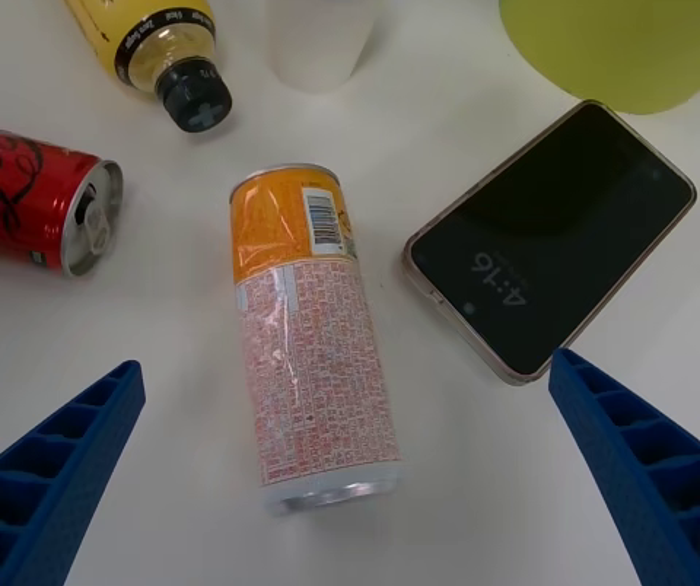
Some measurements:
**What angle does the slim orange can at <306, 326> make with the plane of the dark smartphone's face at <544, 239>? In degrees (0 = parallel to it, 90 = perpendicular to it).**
1 degree

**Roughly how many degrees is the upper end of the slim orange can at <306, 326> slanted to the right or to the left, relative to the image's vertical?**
10 degrees left

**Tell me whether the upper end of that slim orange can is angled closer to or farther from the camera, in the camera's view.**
farther

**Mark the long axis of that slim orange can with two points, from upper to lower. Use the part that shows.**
<278, 166> and <337, 501>

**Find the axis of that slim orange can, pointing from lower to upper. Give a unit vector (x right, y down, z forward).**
[-0.20, -0.92, 0.33]

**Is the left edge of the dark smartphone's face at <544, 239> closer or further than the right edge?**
closer

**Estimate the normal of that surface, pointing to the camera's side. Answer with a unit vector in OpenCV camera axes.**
[0.19, -0.35, -0.92]

